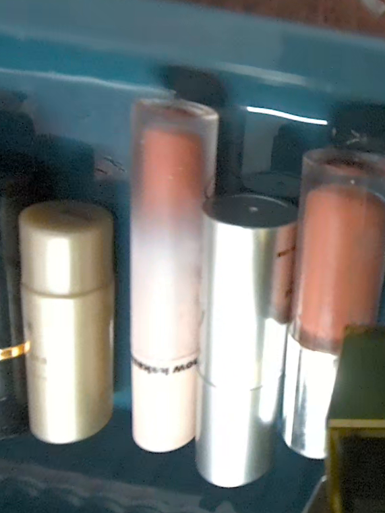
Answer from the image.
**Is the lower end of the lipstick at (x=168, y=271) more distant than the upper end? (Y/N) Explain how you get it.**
Ends: lower (x=163, y=451); upper (x=173, y=98)
Axis, upper to lower (right, down, forward): (-0.04, 0.91, 0.41)
Result: Y

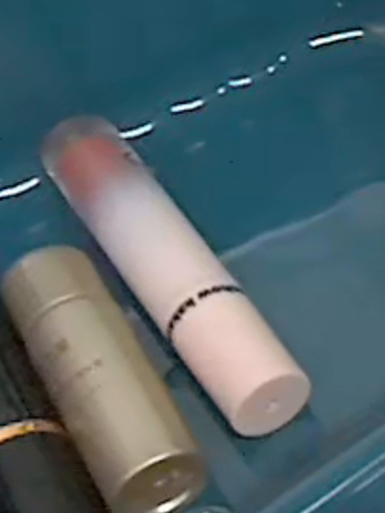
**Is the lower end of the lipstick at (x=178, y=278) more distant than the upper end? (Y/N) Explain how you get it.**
Ends: lower (x=284, y=424); upper (x=64, y=122)
Axis, upper to lower (right, down, forward): (0.44, 0.63, -0.65)
Result: N

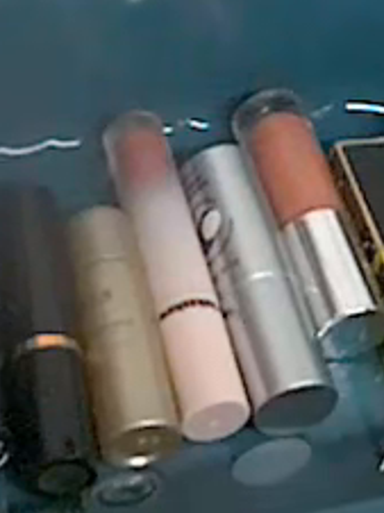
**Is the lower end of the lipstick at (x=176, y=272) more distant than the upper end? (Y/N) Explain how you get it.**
Ends: lower (x=225, y=437); upper (x=129, y=114)
Axis, upper to lower (right, down, forward): (0.26, 0.80, -0.54)
Result: N

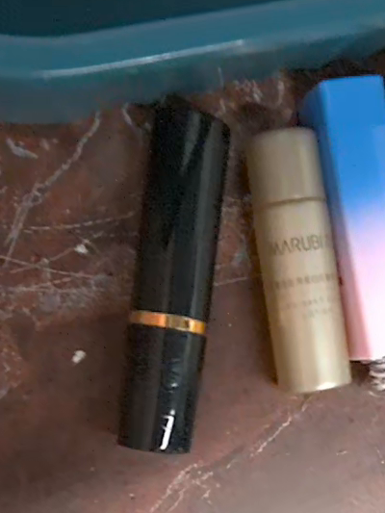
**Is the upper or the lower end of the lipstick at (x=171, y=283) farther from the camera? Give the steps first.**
Ends: upper (x=192, y=103); lower (x=152, y=451)
Axis, lower to upper (right, down, forward): (0.14, -0.97, 0.21)
Result: Upper

